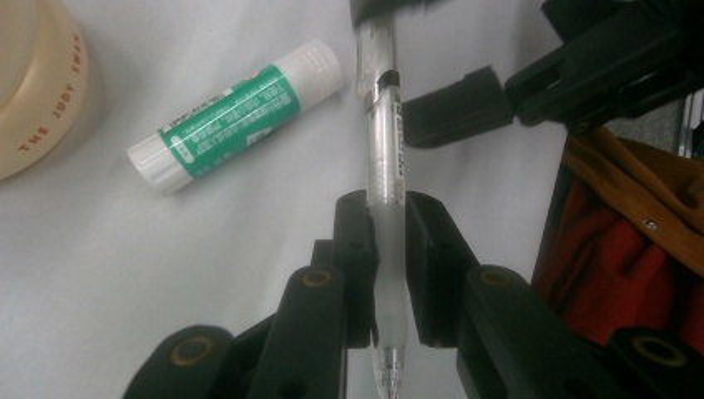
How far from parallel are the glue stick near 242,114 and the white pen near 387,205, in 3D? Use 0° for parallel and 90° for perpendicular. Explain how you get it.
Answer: Ends: left 144,177; right 335,56
Axis, right to left (right, down, forward): [-0.78, 0.59, -0.22]
Other ends: upper 379,16; lower 393,398
Other axis, lower to upper: [-0.02, -0.99, 0.13]
Result: 54 deg
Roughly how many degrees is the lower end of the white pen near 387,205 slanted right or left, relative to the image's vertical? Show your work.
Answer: Ends: lower 393,398; upper 379,16
Result: 2 deg right
